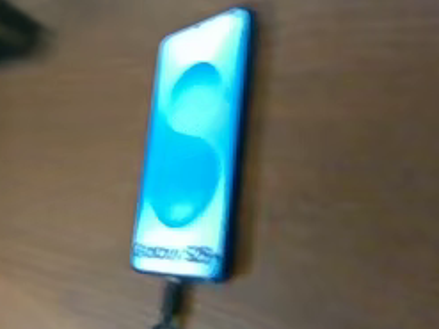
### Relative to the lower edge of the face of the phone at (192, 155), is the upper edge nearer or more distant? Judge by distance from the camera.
more distant

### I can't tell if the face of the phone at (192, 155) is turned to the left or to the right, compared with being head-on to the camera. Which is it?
left

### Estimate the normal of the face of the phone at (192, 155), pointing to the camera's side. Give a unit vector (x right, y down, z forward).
x=-0.67, y=-0.25, z=-0.70

